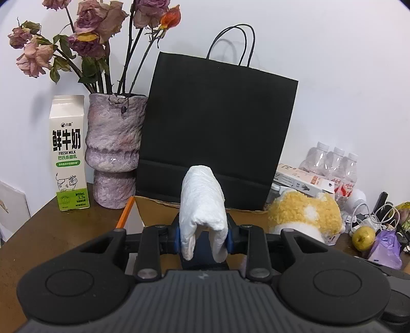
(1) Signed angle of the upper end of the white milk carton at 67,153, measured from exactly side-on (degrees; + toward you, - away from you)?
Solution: 17
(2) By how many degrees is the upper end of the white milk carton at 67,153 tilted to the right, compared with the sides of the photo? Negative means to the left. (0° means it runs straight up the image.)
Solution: -5
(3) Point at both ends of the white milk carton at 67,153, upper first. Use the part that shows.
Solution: 66,95 and 75,210
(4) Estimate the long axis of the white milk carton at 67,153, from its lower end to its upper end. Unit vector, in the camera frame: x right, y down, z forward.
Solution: [0.13, -0.94, -0.33]
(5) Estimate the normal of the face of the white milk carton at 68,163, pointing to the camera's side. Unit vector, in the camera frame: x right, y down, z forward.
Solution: [0.60, 0.36, -0.72]
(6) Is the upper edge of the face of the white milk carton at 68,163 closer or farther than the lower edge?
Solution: Closer.
